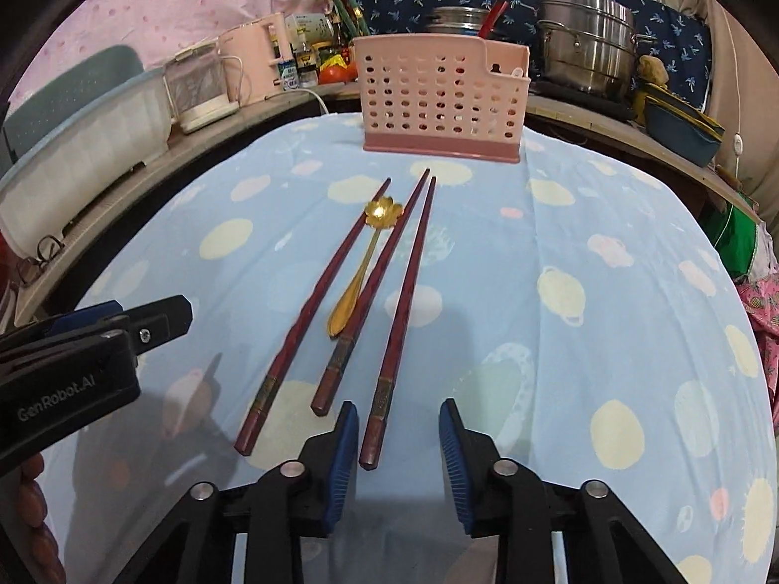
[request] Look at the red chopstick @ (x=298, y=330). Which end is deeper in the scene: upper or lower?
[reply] upper
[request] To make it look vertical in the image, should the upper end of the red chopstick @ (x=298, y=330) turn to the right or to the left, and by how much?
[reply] turn it left by 27°
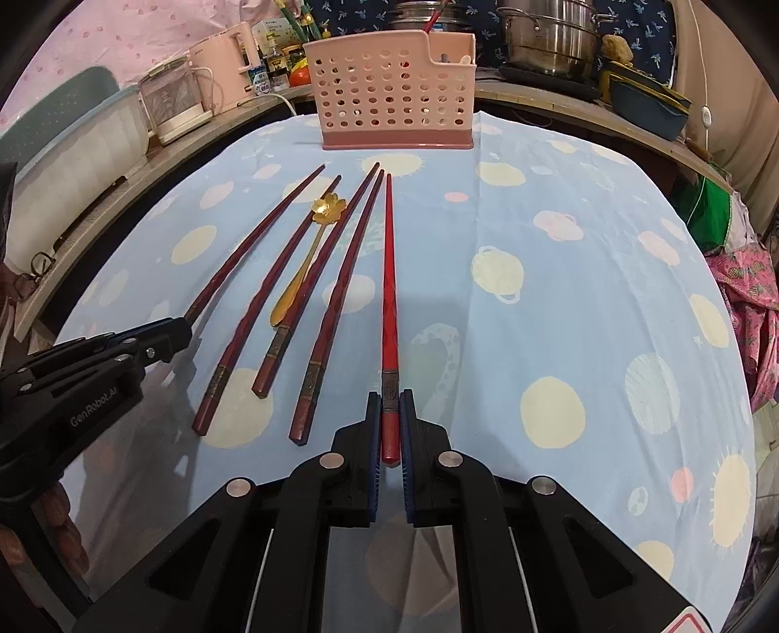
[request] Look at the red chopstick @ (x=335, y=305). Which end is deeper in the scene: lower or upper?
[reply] upper
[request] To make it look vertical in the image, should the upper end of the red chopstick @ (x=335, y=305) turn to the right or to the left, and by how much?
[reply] turn it left by 17°
